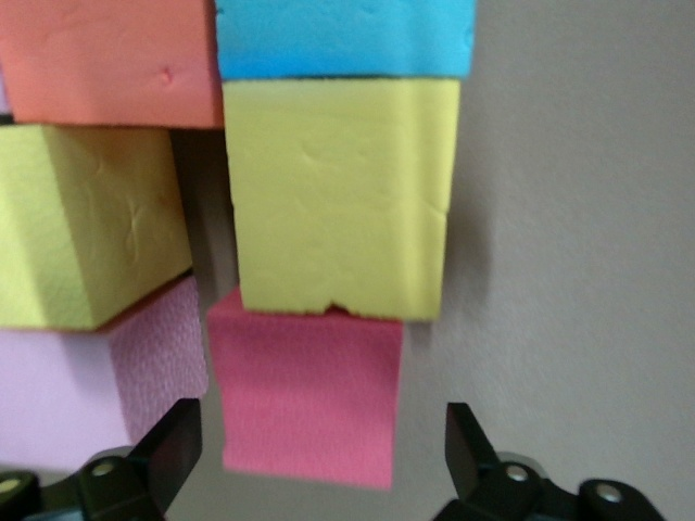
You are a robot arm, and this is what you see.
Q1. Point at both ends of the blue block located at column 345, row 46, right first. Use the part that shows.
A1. column 473, row 44 and column 216, row 48

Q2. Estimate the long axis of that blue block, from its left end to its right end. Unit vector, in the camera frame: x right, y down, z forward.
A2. (0.99, 0.04, -0.12)

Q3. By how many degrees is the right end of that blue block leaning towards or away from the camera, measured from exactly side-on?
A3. towards by 8°

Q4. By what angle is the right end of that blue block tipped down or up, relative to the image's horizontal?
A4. up by 1°

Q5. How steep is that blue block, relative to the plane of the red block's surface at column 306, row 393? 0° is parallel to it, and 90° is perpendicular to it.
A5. 1°

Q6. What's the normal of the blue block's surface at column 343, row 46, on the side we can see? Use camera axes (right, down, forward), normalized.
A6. (-0.13, 0.30, -0.95)

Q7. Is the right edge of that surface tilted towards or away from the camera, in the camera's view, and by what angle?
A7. towards by 8°

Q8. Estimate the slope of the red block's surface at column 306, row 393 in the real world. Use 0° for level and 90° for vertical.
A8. 2°

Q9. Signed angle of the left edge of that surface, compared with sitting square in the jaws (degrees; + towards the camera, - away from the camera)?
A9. -6

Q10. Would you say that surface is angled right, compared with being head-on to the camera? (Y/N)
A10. N

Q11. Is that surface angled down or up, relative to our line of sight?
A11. down

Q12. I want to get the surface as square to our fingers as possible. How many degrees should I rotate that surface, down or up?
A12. turn it up by 14°

